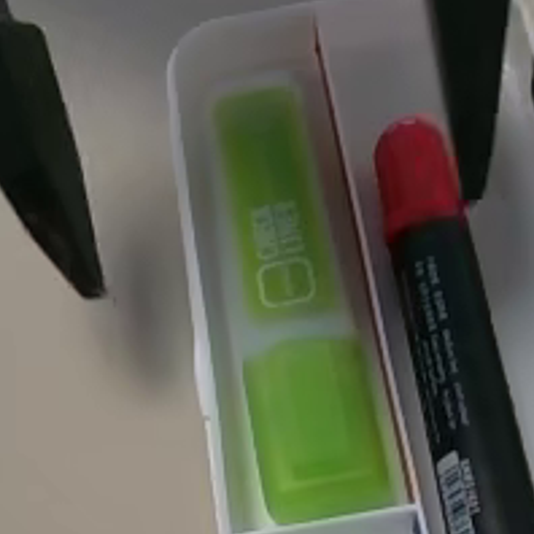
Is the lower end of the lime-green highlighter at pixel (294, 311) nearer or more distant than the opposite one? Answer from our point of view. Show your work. Ends: lower (334, 515); upper (251, 88)
Axis, upper to lower (right, down, forward): [0.15, 0.78, -0.61]
Result: Nearer
